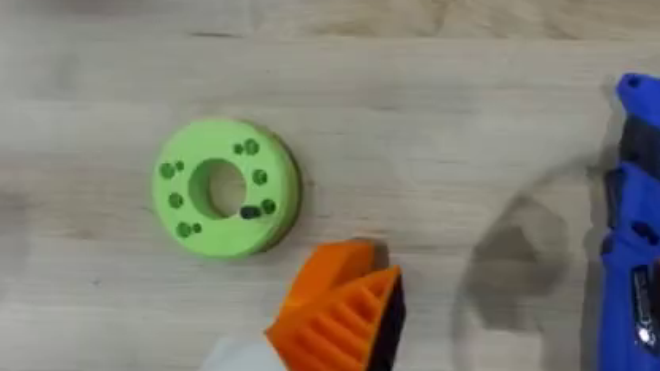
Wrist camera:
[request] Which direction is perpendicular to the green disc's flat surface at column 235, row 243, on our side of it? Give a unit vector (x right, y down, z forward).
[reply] x=-0.38, y=-0.05, z=-0.93
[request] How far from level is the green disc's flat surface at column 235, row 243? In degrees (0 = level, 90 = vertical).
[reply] 0 degrees
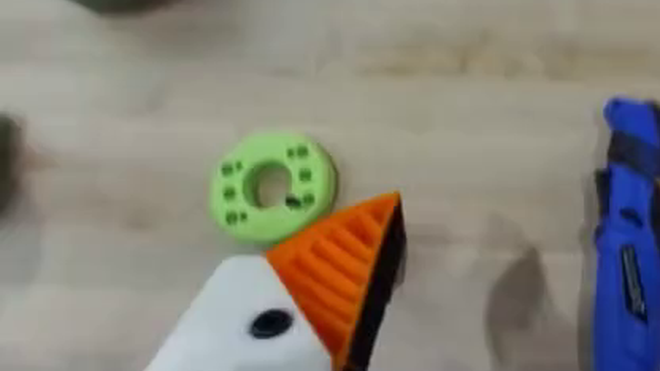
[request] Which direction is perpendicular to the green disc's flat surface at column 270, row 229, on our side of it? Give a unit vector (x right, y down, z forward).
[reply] x=-0.36, y=-0.26, z=-0.90
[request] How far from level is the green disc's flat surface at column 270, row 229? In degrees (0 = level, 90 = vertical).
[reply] 0 degrees
